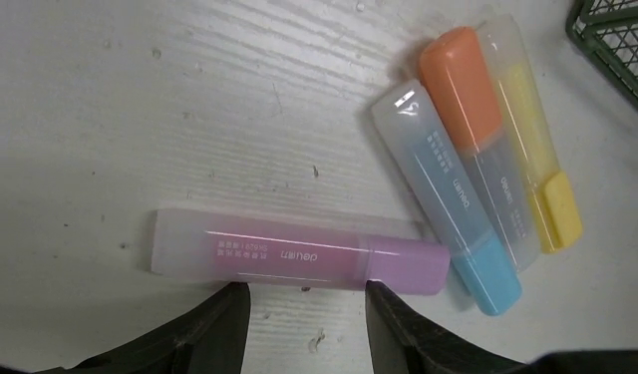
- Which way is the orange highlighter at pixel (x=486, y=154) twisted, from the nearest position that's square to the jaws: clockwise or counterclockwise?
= Counterclockwise
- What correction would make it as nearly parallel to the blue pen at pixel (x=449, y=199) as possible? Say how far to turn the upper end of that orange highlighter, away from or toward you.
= Turn it away from me by 5°
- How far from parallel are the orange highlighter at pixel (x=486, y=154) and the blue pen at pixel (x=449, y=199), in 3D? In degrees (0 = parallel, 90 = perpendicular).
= 6°
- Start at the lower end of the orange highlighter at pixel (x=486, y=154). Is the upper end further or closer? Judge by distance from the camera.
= Closer
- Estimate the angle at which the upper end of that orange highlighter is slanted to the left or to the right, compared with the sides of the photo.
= To the left by 21°
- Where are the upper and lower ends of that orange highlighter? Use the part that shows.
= (x=439, y=37) and (x=531, y=268)
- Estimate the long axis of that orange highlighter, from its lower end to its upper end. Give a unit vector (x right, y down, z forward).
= x=-0.53, y=-0.77, z=-0.36
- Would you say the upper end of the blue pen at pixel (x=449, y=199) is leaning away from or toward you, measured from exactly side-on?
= Toward me
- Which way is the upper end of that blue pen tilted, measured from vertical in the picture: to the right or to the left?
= To the left
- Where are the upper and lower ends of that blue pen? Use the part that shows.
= (x=390, y=91) and (x=509, y=310)
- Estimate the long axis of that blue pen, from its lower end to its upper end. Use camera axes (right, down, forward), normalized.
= x=-0.55, y=-0.79, z=-0.27
